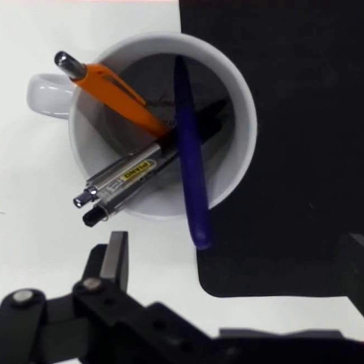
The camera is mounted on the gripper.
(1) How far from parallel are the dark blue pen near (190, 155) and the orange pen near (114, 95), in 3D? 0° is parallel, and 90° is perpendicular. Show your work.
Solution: Ends: upper (179, 55); lower (202, 250)
Axis, lower to upper (right, down, forward): (-0.08, -0.82, 0.57)
Other ends: right (167, 134); left (57, 52)
Other axis, left to right: (0.43, 0.24, 0.87)
Result: 75°
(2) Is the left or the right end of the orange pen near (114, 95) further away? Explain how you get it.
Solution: Ends: right (167, 134); left (57, 52)
Axis, left to right (right, down, forward): (0.43, 0.24, 0.87)
Result: the right end
